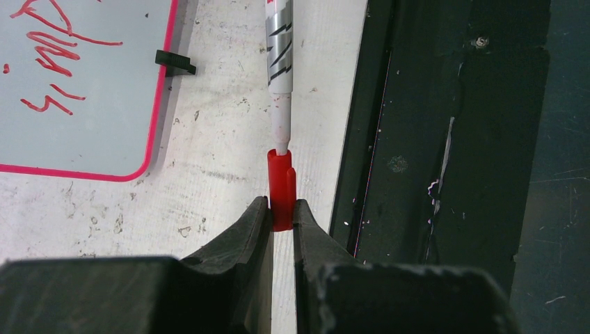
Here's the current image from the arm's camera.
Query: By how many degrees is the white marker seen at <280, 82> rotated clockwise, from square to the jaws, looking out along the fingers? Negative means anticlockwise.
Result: 0
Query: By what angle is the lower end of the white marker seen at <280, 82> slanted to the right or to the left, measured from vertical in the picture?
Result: To the right by 1 deg.
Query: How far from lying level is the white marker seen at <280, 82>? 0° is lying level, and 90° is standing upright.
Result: 35 deg.
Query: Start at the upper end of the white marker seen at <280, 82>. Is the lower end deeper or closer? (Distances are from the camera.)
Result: Deeper.
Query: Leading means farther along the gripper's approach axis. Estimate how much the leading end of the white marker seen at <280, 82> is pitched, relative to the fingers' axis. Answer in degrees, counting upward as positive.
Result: 72
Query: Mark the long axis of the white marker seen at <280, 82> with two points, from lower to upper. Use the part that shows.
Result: <282, 154> and <278, 0>
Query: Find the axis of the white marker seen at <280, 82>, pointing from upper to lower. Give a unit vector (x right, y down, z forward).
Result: (0.00, 0.85, 0.53)
